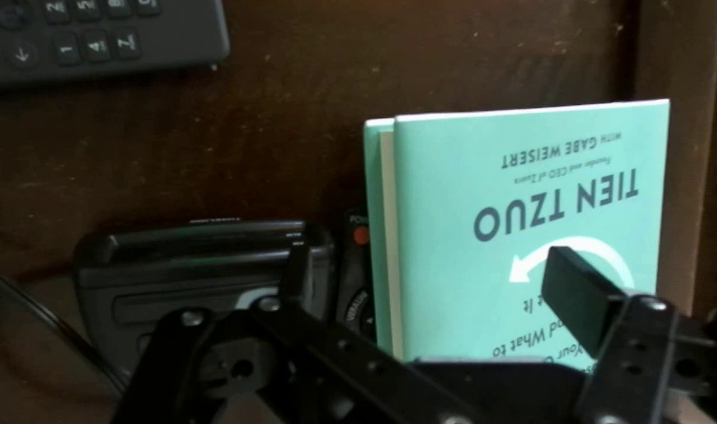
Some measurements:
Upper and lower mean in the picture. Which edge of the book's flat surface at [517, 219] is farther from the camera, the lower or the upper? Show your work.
Normal (right, down, forward): x=0.44, y=0.14, z=-0.89
Result: the lower edge
